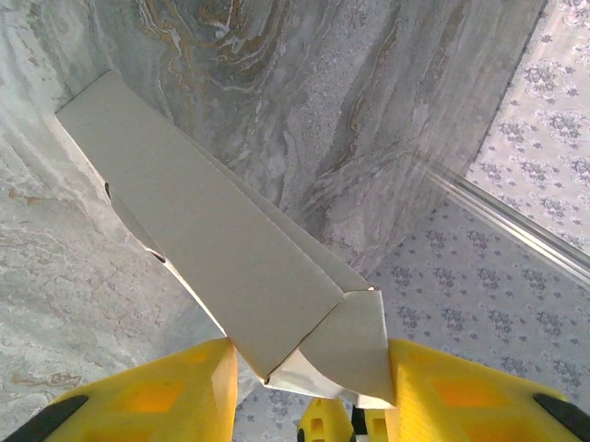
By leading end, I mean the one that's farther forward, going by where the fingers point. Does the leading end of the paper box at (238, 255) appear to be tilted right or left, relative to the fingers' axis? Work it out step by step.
Ends: left (76, 98); right (392, 402)
Axis, right to left (right, down, forward): (-0.71, -0.59, 0.39)
Fingers: (0.02, -0.43, 0.90)
Result: Left.

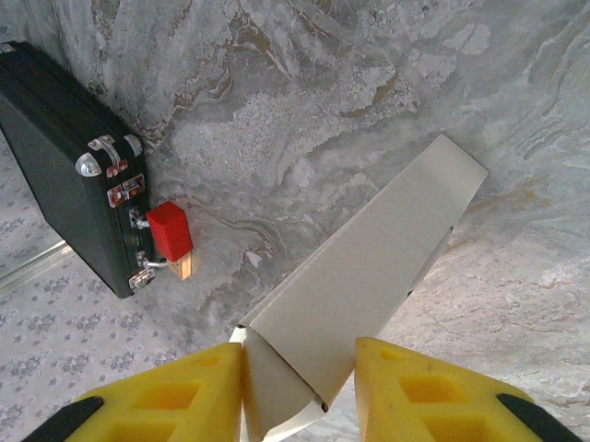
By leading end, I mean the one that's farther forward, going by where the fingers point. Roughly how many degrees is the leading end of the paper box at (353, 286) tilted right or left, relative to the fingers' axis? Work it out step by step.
Ends: upper (466, 150); lower (236, 426)
Axis, lower to upper (right, down, forward): (0.63, -0.55, 0.55)
Fingers: (0.00, -0.42, 0.91)
Result: 41 degrees right.

